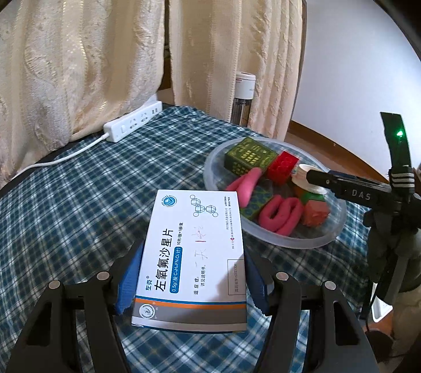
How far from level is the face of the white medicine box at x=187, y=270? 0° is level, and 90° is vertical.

1°

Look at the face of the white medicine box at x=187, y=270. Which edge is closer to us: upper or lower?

lower

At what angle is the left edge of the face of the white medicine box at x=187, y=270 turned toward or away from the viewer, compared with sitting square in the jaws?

2° away

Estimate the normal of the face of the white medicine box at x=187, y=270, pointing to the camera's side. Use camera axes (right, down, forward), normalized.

(0.06, -0.72, -0.69)

